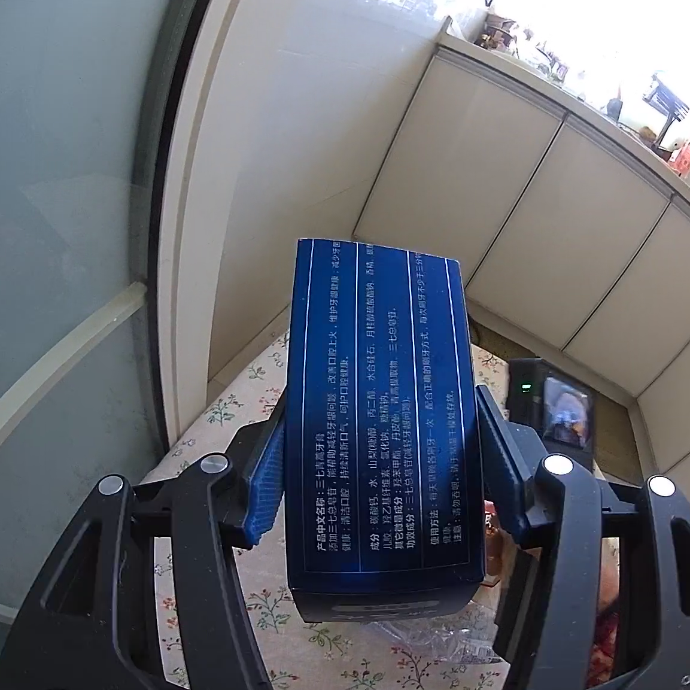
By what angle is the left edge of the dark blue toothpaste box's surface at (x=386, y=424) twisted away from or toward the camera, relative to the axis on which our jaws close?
toward the camera by 9°
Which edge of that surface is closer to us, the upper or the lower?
the lower edge
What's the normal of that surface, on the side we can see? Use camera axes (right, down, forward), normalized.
[0.06, -0.37, -0.93]
